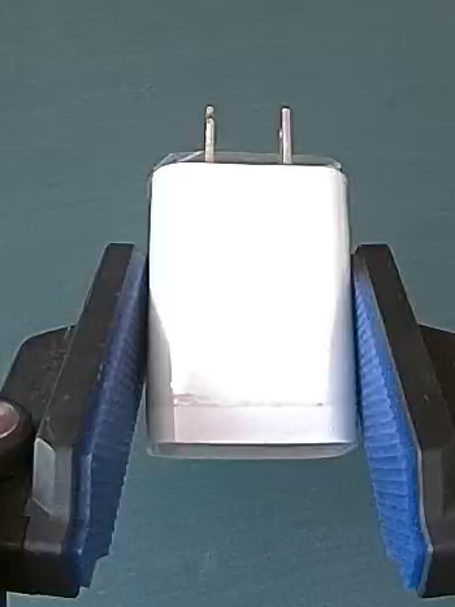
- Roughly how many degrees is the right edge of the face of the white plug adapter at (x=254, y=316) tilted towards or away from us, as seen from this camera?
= 5° away from us
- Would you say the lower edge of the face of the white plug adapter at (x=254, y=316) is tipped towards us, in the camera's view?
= yes
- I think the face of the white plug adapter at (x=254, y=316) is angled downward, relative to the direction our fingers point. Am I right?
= no
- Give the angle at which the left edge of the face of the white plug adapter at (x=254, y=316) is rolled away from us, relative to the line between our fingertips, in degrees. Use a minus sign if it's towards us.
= -4
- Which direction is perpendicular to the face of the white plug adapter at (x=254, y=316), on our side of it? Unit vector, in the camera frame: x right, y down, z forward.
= x=0.06, y=-0.20, z=-0.98
